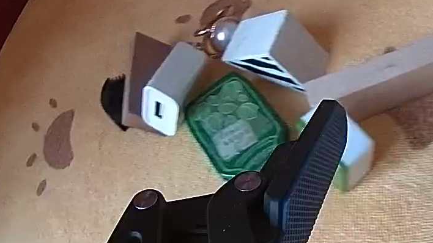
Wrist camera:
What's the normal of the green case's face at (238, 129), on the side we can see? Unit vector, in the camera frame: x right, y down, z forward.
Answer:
x=-0.38, y=-0.45, z=-0.81
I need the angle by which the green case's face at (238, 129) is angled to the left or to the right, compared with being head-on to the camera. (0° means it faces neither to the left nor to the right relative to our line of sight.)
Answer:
To the left by 22 deg
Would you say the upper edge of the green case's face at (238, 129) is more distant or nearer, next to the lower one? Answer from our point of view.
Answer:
More distant
